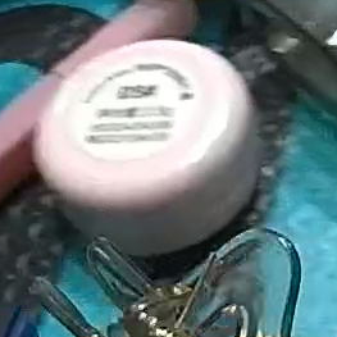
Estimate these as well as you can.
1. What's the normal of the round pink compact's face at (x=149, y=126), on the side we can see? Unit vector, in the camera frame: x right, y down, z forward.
[-0.25, -0.59, -0.77]
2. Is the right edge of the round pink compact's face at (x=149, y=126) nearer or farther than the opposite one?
Nearer
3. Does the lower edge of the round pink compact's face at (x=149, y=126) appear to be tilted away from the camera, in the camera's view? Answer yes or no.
No
